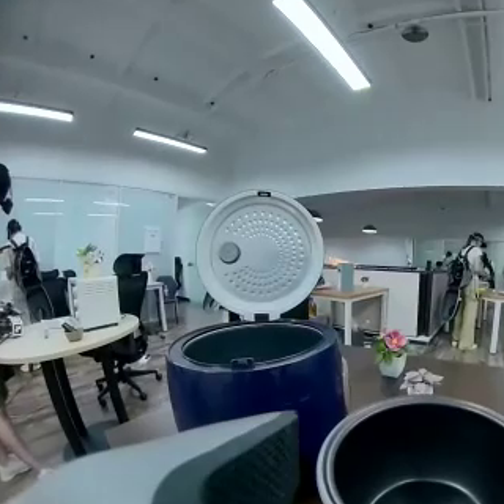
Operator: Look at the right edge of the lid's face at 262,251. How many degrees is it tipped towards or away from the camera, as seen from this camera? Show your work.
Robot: Normal (right, down, forward): (-0.13, -0.09, -0.99)
Result: 5 deg towards the camera.
